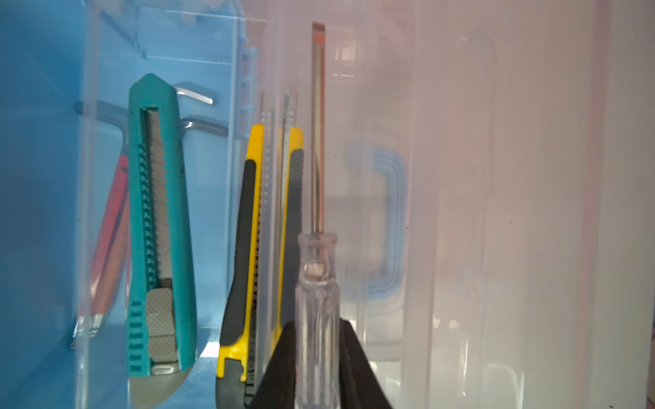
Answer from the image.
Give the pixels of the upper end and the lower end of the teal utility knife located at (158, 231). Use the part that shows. (153, 74) and (163, 402)
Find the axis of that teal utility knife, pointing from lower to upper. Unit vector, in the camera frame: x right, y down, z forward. [-0.05, -1.00, 0.02]
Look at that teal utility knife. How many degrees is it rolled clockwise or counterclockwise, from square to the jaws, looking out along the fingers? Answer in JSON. {"direction": "counterclockwise", "degrees": 3}
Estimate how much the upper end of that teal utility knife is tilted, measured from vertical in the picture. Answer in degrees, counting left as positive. 2
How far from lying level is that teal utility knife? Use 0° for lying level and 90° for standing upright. 2°.
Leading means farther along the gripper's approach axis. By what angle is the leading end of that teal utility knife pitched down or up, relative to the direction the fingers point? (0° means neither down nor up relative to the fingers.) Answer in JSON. {"direction": "up", "degrees": 61}
